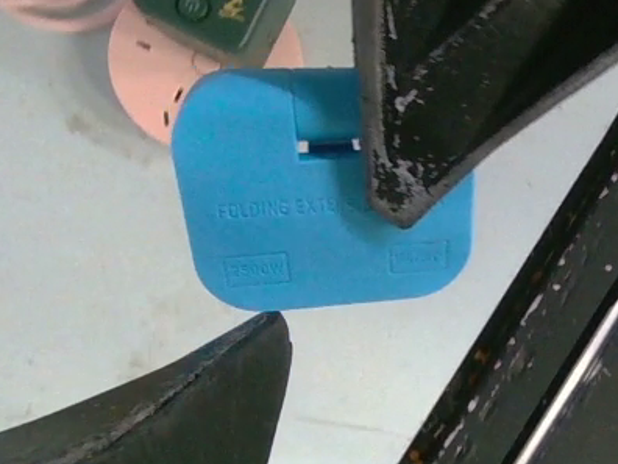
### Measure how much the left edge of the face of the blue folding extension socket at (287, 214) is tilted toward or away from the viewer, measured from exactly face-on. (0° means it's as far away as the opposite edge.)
2° away from the viewer

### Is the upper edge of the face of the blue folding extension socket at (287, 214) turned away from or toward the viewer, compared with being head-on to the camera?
toward the viewer

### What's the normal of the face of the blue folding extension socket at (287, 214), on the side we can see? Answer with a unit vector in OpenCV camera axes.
[-0.01, 0.46, -0.89]

